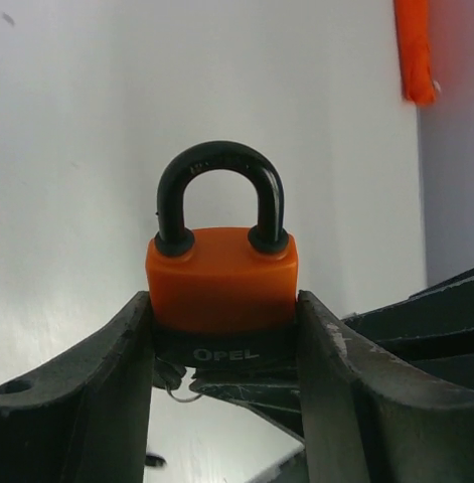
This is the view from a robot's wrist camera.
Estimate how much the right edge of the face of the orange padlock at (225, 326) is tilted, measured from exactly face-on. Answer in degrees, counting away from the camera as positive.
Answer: 1
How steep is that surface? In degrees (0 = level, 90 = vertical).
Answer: 44 deg
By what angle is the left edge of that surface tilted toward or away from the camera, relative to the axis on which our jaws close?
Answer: Toward the camera by 2 deg
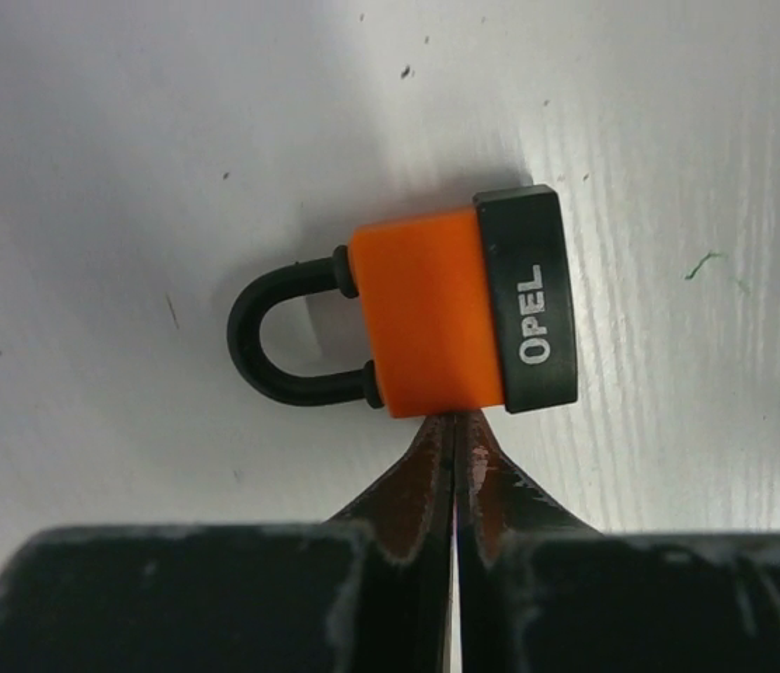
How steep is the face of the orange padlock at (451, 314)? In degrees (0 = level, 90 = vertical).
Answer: 9 deg
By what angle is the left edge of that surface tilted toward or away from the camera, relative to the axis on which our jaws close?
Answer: 0 deg
